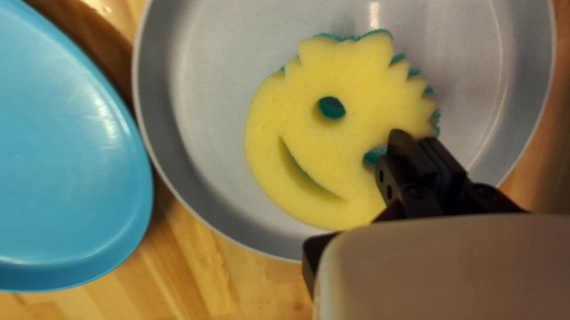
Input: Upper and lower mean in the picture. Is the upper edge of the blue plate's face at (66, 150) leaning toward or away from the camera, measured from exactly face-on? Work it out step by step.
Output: Normal (right, down, forward): (0.03, 0.48, -0.87)
Result: Toward
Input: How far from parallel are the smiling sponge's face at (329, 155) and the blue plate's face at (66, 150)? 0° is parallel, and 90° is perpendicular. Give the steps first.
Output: Normal (right, down, forward): (-0.17, 0.35, -0.92)
Other normal: (0.03, 0.48, -0.87)
Result: 14°
